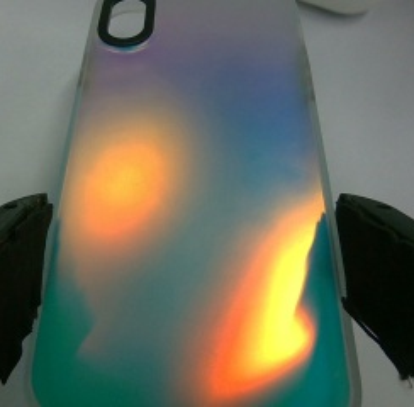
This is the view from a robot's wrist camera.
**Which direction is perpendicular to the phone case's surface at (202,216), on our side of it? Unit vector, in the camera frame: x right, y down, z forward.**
[0.10, -0.38, -0.92]

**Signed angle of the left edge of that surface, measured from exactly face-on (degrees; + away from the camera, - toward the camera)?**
-6

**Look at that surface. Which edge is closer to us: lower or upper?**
Lower

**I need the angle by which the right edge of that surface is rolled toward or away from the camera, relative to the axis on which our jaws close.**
Toward by 1 degree

